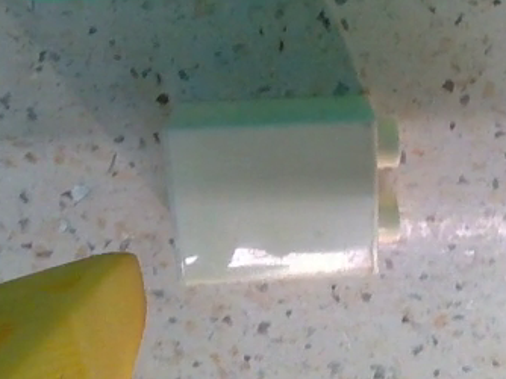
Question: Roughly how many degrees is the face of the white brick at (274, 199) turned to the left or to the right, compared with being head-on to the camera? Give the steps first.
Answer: Normal (right, down, forward): x=-0.07, y=0.42, z=-0.91
Result: To the left by 2 degrees

